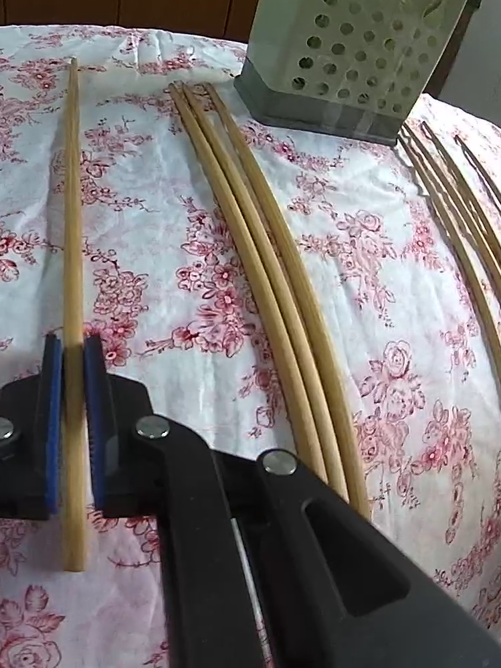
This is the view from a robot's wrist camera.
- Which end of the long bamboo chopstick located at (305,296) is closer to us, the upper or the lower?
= The lower end.
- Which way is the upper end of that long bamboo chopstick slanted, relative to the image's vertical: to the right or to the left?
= To the left.
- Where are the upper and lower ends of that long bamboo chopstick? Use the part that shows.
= (206,83) and (359,522)
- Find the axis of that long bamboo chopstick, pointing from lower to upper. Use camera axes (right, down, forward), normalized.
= x=-0.25, y=-0.89, z=0.38
